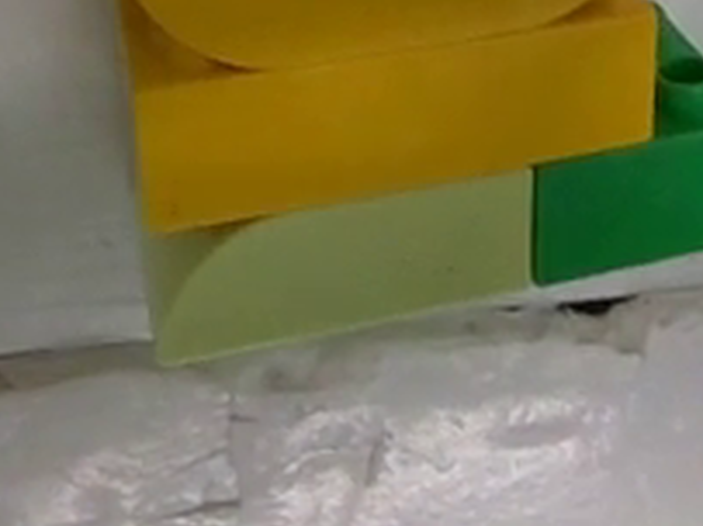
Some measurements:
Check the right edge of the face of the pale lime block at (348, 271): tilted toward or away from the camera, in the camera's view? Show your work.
Normal (right, down, forward): [0.22, 0.67, -0.71]
Result: Away from the camera
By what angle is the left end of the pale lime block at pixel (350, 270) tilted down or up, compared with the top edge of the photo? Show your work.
Ends: left (151, 315); right (543, 226)
Result: 13° down
